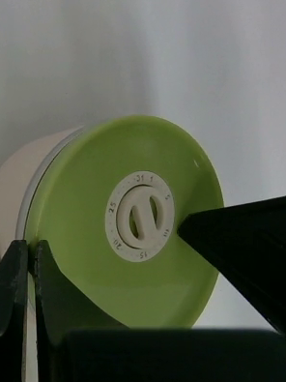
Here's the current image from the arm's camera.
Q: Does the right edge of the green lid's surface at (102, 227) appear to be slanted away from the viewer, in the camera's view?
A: yep
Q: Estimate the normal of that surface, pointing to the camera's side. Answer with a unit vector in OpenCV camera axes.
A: (0.69, 0.06, -0.72)
